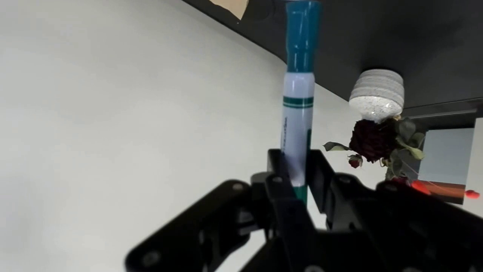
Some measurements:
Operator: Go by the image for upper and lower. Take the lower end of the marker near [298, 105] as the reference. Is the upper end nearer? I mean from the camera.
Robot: Yes
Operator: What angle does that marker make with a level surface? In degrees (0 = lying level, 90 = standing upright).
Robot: 58°
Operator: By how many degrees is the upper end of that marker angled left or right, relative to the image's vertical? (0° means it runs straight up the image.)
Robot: Right by 3°
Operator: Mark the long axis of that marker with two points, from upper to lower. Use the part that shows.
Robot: [304, 0] and [292, 202]
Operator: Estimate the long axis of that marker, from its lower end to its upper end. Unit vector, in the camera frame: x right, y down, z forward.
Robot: (0.00, -0.96, -0.27)
